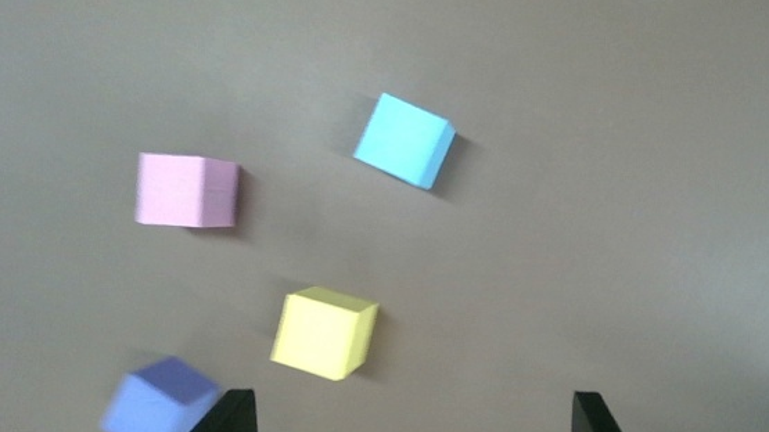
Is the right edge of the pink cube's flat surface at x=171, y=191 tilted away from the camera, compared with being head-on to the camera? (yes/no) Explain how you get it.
Normal (right, down, forward): [-0.24, 0.01, -0.97]
Result: no
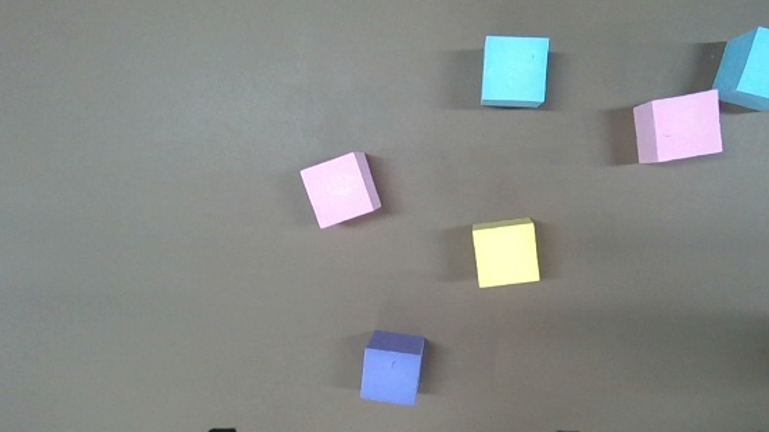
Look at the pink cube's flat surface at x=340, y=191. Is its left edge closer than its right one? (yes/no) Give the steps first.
Normal (right, down, forward): [-0.14, 0.11, -0.98]
Result: no
